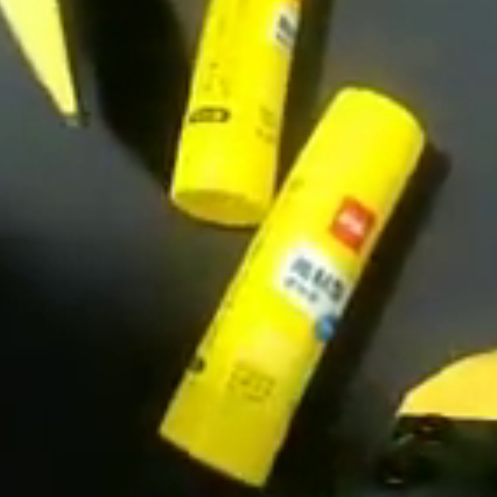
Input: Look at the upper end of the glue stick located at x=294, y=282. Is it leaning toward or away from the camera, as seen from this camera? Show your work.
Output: Ends: upper x=392, y=101; lower x=207, y=465
Axis, lower to upper (right, down, forward): (0.50, -0.85, 0.18)
Result: Away from the camera.
